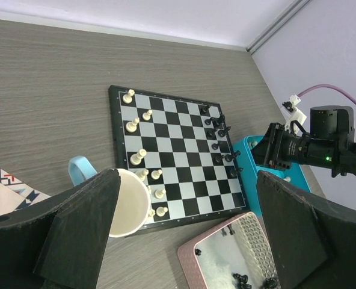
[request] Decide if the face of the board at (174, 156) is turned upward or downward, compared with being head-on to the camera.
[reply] up
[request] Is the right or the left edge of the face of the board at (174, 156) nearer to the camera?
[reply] left
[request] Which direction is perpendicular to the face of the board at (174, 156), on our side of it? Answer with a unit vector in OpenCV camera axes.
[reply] [0.50, -0.40, -0.77]
